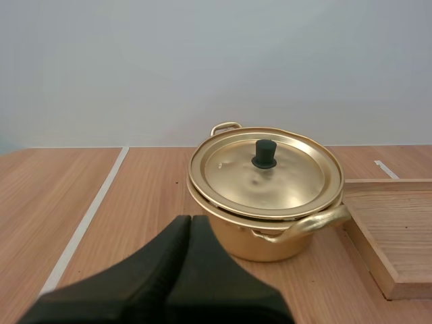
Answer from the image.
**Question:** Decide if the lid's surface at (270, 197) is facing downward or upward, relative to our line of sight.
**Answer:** up

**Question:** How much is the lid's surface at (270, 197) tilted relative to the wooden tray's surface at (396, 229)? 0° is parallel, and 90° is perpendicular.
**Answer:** 3°

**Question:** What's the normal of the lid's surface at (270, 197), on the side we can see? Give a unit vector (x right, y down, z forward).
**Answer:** x=-0.03, y=-0.83, z=-0.55

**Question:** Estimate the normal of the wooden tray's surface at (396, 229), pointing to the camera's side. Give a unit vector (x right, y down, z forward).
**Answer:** x=0.00, y=-0.86, z=-0.52

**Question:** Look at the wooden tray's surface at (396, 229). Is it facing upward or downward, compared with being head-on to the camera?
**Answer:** up

